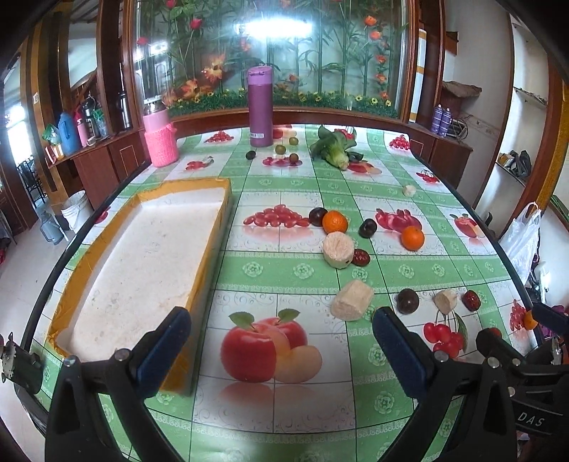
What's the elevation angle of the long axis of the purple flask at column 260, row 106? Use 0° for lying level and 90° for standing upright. 89 deg
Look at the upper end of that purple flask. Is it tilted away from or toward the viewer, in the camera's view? toward the viewer
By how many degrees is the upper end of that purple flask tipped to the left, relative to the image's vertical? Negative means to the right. 2
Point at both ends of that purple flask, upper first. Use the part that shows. column 259, row 65 and column 262, row 147
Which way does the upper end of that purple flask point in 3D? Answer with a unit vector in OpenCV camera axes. (0.01, -0.75, -0.67)
